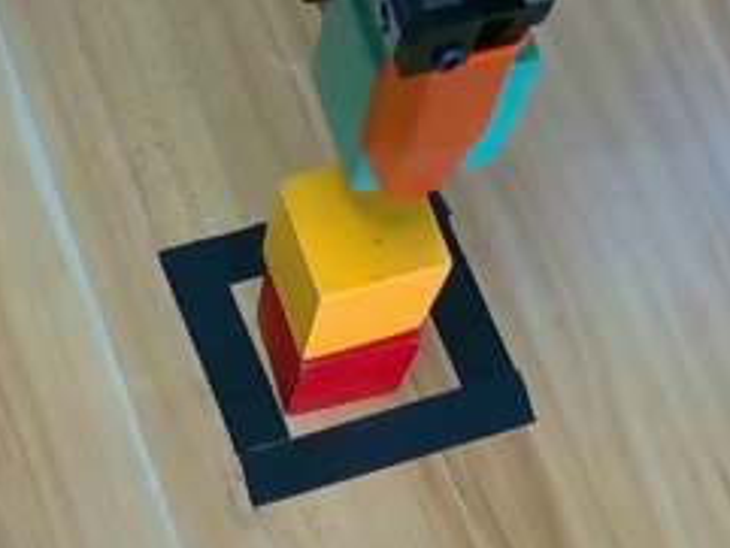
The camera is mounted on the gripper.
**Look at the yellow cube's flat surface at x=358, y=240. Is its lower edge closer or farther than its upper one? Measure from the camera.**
closer

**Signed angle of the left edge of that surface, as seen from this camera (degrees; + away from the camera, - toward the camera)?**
-9

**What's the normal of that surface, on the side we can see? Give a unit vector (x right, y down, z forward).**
[0.14, -0.48, -0.86]

